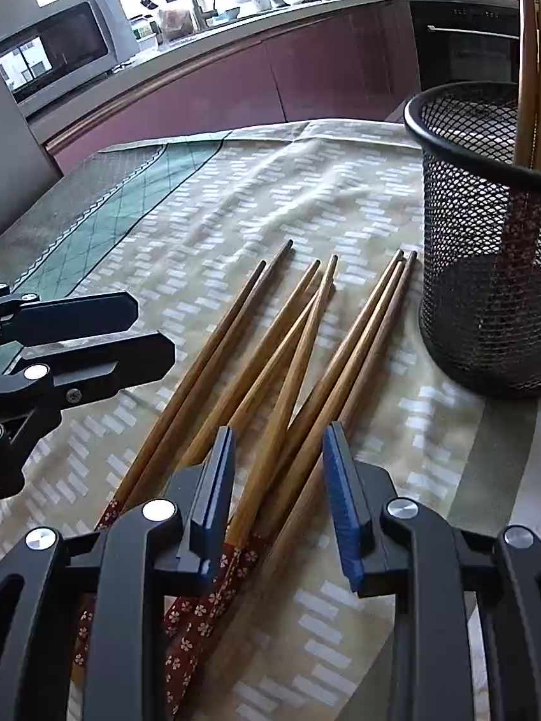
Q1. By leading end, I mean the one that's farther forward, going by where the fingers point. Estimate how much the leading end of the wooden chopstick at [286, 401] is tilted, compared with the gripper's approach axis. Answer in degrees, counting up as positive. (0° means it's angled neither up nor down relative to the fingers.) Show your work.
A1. Ends: upper [336, 254]; lower [234, 545]
Axis, lower to upper (right, down, forward): x=0.31, y=-0.78, z=0.54
Fingers: x=0.01, y=-0.30, z=0.95
Result: 38

